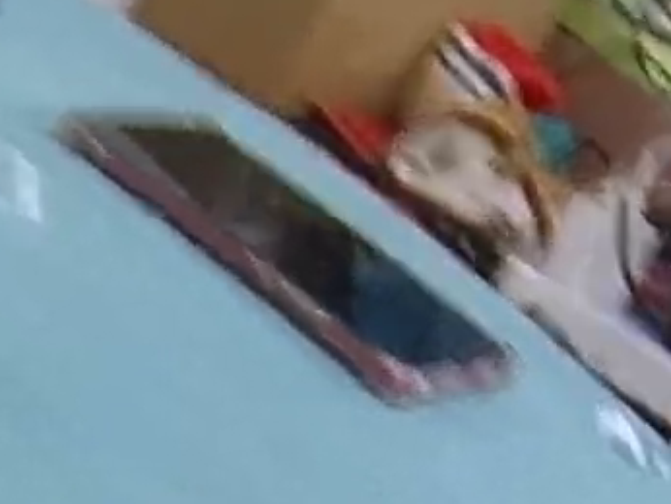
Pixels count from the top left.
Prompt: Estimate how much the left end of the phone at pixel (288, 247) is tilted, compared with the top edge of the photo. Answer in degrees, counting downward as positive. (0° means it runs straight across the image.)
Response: -37

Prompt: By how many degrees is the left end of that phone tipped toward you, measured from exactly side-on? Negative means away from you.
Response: -28

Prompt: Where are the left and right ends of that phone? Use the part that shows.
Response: (79, 99) and (489, 406)

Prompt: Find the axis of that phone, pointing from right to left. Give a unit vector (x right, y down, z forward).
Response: [-0.73, -0.53, 0.43]

